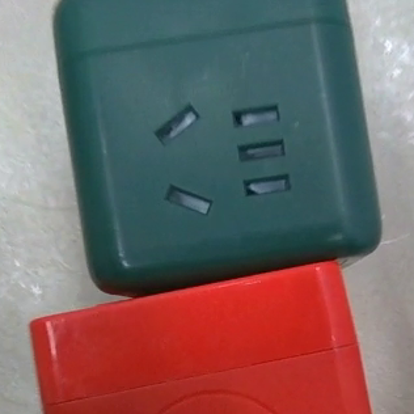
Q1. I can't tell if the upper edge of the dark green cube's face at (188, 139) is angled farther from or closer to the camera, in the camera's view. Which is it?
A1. Farther

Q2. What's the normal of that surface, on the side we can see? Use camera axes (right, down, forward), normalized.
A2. (-0.10, -0.18, -0.98)

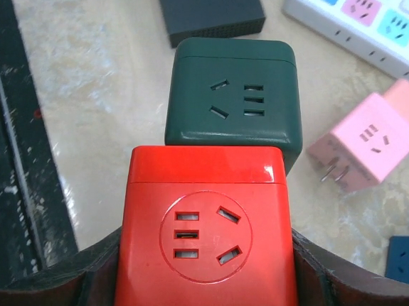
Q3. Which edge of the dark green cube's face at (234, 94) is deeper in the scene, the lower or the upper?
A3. Upper

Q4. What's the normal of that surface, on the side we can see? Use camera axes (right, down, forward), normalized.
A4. (0.00, -0.40, -0.92)

